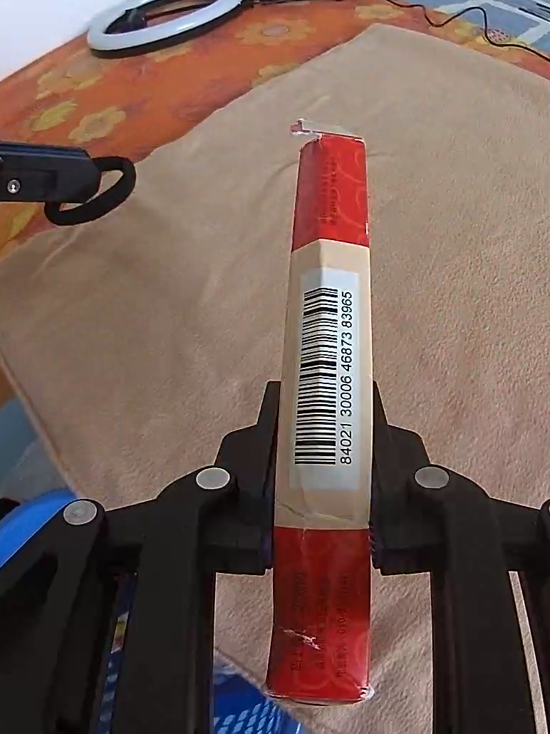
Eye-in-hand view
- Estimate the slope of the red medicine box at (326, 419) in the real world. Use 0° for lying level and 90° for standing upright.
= 9°
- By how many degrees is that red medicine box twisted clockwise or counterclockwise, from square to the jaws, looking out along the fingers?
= 1° CW
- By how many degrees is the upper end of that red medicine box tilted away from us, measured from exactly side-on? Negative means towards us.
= 12
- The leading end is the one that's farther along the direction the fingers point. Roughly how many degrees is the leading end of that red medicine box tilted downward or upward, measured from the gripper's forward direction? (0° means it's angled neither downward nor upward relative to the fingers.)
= 50° up
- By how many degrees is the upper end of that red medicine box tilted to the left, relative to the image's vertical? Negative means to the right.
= -1
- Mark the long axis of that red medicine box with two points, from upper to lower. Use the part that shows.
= (329, 125) and (321, 705)
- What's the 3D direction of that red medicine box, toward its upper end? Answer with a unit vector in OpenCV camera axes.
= [0.05, -0.97, 0.24]
